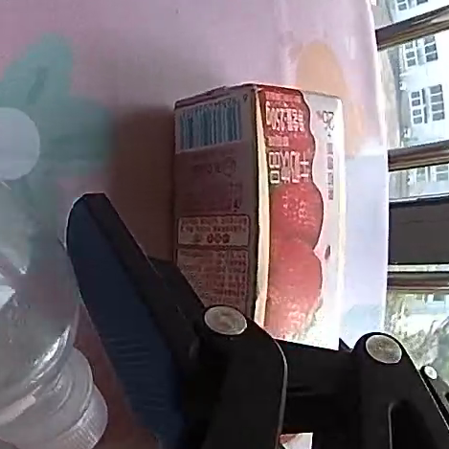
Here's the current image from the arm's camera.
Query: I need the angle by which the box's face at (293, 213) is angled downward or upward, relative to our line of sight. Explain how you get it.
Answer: Normal (right, down, forward): x=0.68, y=-0.03, z=-0.74
Result: 5 degrees up.
